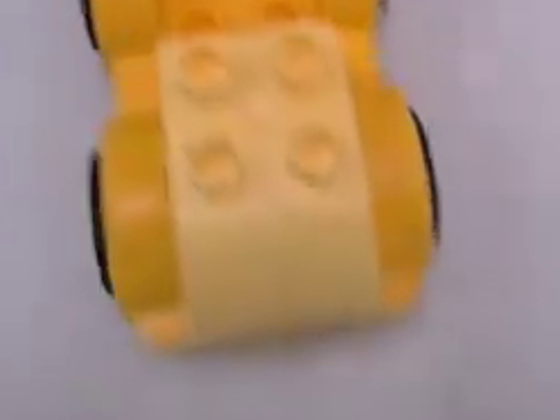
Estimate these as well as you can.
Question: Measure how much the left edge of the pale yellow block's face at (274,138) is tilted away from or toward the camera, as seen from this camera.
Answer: 0°

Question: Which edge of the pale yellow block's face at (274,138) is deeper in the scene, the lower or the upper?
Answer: The upper edge

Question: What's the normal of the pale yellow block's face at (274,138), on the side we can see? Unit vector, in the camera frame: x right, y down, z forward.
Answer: x=0.01, y=-0.24, z=-0.97

